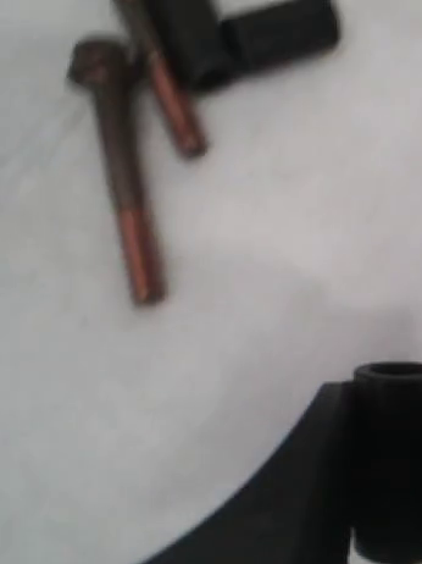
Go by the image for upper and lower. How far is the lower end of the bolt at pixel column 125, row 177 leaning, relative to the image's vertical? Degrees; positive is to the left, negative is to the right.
-11

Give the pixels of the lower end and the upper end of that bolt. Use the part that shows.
column 149, row 304 and column 99, row 38

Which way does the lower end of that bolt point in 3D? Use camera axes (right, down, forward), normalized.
[0.18, 0.98, -0.05]

